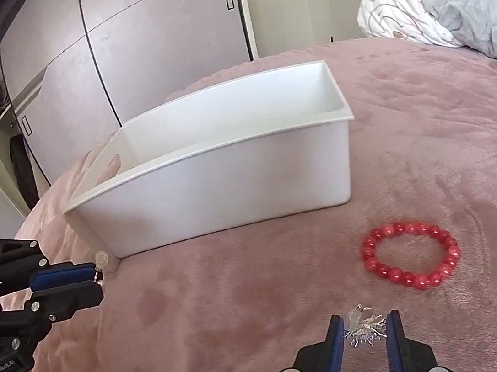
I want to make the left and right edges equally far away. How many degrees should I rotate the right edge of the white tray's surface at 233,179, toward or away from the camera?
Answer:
turn it 4° away from the camera
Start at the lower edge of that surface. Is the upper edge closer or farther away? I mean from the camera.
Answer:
closer
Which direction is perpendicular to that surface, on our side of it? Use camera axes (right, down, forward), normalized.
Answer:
(-0.02, 0.68, -0.73)
